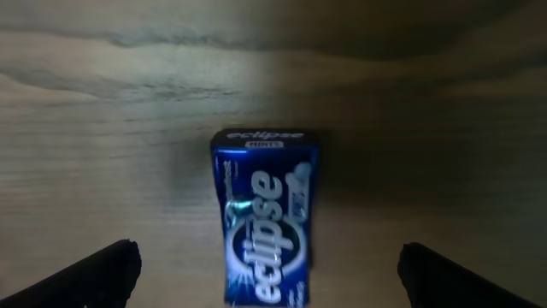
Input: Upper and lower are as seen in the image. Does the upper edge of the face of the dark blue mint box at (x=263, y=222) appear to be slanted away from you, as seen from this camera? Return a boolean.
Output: False
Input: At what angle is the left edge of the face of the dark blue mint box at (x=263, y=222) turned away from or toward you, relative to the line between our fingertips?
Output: 0°
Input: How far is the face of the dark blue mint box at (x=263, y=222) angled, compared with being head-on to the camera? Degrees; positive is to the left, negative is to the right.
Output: 3
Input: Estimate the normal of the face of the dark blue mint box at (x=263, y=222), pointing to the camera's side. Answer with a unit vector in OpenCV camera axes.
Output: [-0.01, 0.36, -0.93]
